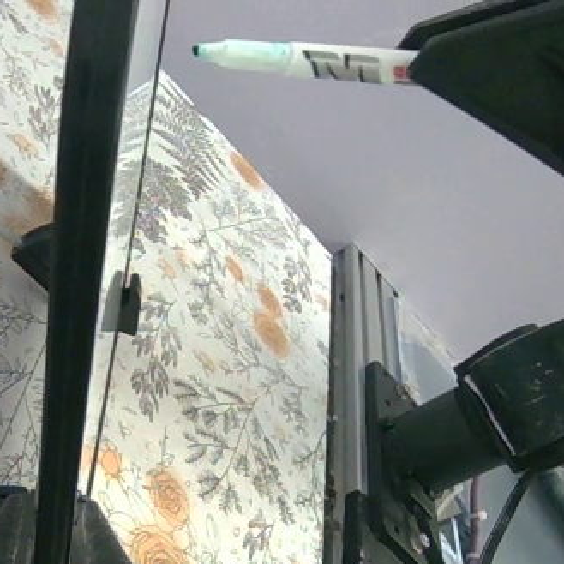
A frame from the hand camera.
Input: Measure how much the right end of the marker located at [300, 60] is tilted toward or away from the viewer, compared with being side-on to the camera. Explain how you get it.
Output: Ends: right [415, 68]; left [192, 52]
Axis, left to right (right, down, forward): [0.98, 0.11, 0.19]
Result: Away by 10 deg.
